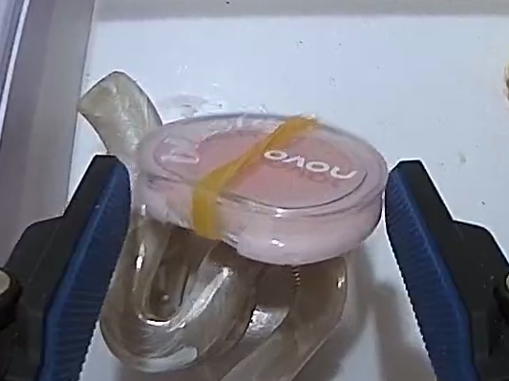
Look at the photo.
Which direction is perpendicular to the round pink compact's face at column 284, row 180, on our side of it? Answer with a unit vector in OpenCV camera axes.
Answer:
[0.19, -0.63, -0.75]
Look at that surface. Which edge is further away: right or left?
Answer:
right
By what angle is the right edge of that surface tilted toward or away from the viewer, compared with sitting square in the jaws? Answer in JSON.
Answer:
{"direction": "away", "degrees": 10}
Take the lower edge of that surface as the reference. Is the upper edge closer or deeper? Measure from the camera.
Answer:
deeper
